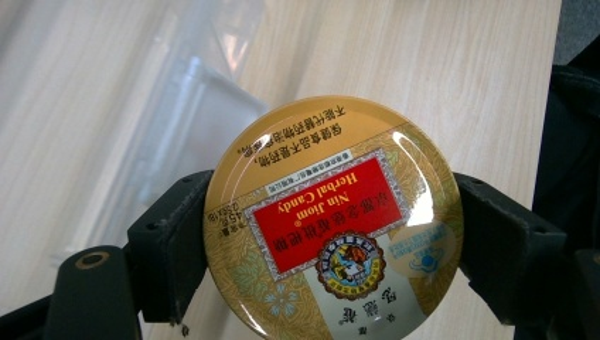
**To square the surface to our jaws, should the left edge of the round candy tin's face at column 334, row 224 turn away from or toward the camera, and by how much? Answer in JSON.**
{"turn": "away", "degrees": 2}

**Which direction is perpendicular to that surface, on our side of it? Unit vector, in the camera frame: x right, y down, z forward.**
[0.03, -0.04, -1.00]

